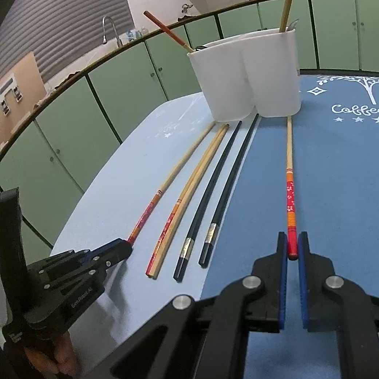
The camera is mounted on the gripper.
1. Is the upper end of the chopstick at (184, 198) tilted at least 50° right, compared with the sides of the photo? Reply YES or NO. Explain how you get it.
Ends: upper (227, 124); lower (149, 276)
Result: NO
